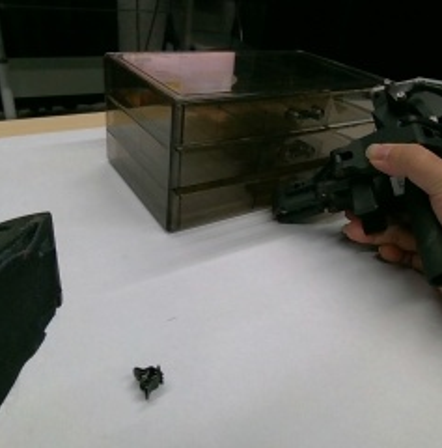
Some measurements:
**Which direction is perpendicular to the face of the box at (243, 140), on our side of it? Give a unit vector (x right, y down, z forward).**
(0.54, 0.50, -0.68)

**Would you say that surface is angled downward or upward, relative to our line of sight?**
Down

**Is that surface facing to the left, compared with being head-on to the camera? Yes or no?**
No

